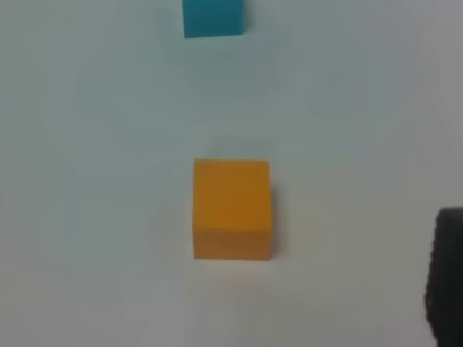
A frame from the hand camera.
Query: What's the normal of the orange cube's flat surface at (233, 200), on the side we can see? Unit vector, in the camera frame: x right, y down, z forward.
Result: (0.03, -0.48, -0.88)
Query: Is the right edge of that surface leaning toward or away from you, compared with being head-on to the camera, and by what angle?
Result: 2° away from me
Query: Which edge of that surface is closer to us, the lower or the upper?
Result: the lower edge
